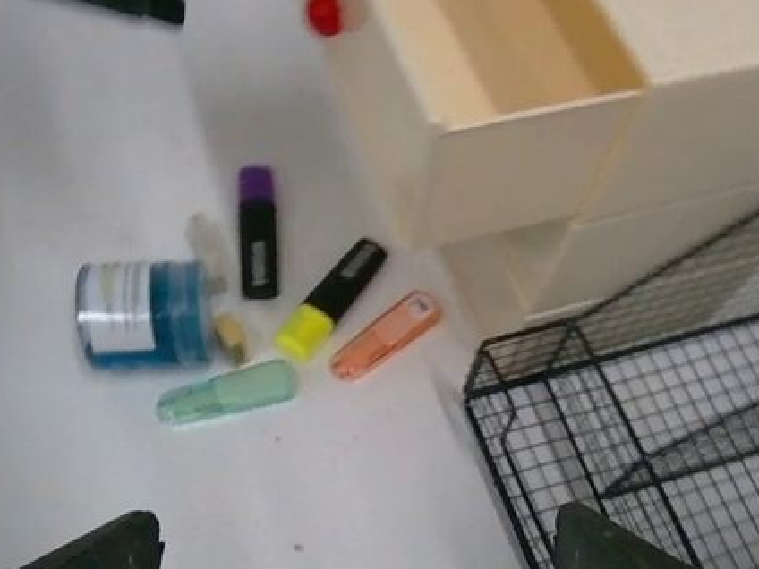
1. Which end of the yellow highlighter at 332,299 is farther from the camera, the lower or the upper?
the upper end
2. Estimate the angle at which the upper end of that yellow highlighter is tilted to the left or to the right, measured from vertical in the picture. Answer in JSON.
{"direction": "right", "degrees": 39}
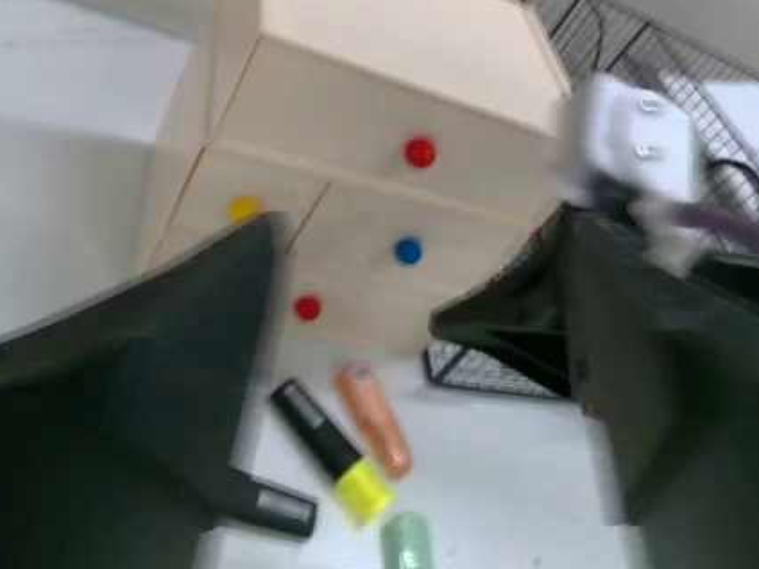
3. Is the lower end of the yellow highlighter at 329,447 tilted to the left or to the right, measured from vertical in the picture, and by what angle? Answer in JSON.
{"direction": "right", "degrees": 39}
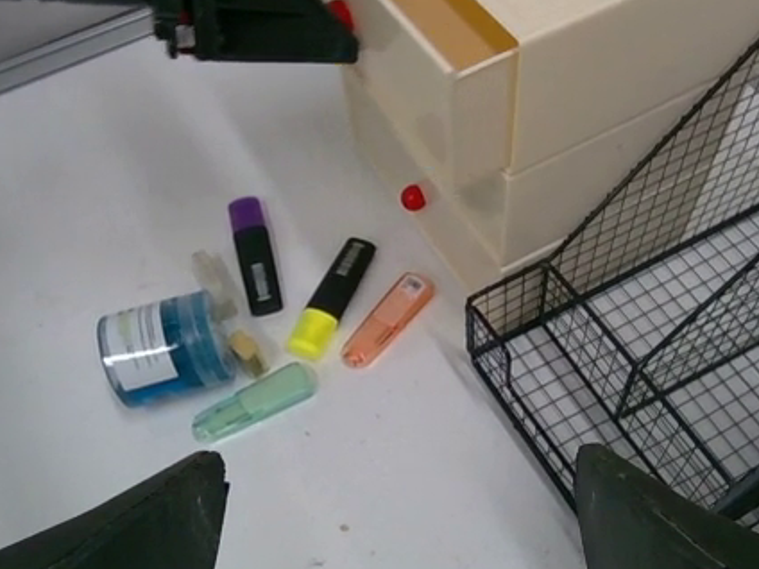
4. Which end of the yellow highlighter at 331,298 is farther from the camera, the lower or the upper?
the upper end
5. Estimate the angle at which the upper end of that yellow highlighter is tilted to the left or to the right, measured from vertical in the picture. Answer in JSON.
{"direction": "right", "degrees": 30}
